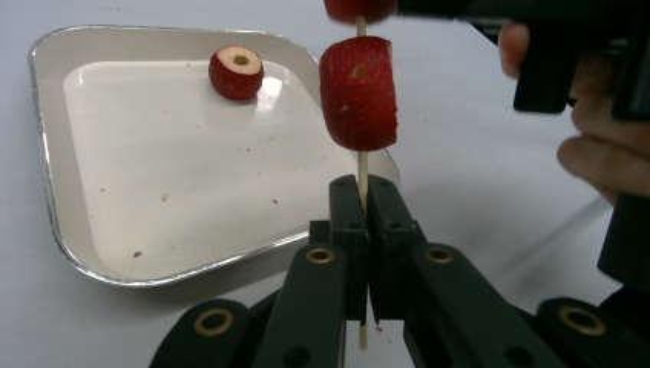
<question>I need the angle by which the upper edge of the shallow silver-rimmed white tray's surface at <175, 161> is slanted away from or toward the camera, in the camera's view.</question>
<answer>away by 41°</answer>
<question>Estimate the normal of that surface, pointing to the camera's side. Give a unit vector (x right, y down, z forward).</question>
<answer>(0.32, -0.60, -0.73)</answer>
